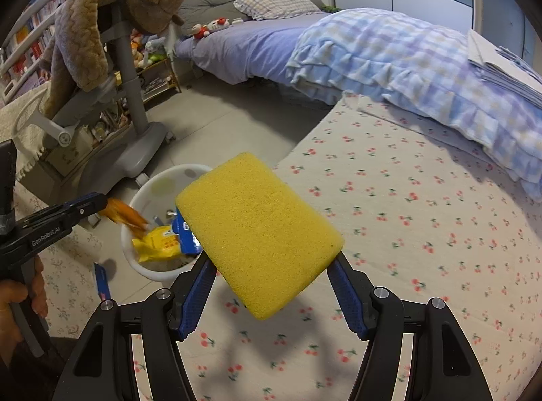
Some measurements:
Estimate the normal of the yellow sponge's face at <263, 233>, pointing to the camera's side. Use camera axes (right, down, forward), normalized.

[-0.05, -0.49, -0.87]

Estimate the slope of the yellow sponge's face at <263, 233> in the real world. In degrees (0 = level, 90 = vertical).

8°.

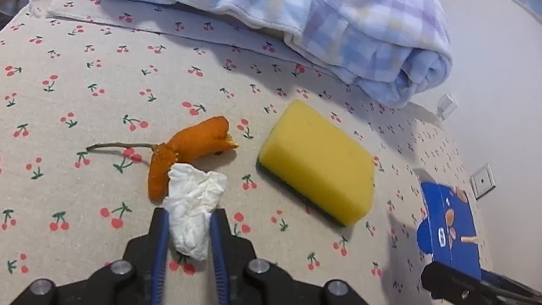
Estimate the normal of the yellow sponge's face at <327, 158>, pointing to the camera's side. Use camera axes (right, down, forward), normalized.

[0.47, -0.53, -0.70]

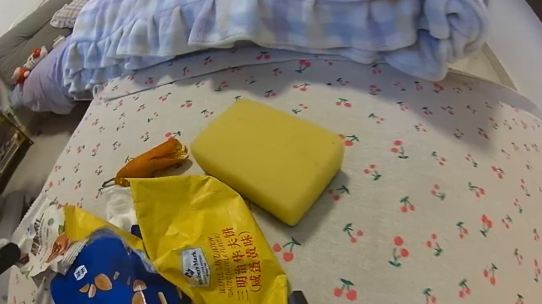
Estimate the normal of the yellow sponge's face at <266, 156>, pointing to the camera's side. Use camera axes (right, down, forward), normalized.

[-0.15, -0.60, -0.78]

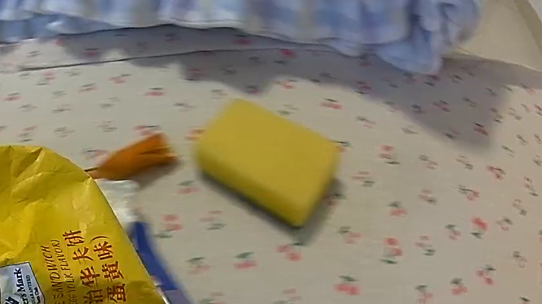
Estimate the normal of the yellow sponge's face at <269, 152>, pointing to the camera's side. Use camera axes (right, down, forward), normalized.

[0.05, -0.62, -0.78]

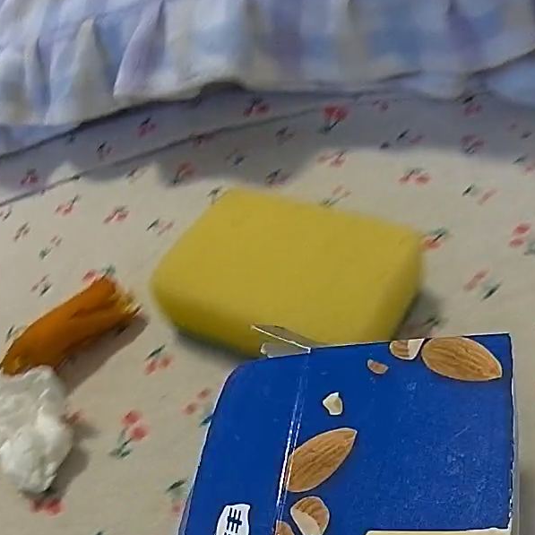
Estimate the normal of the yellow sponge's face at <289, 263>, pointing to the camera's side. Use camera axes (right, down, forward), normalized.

[-0.22, -0.67, -0.71]

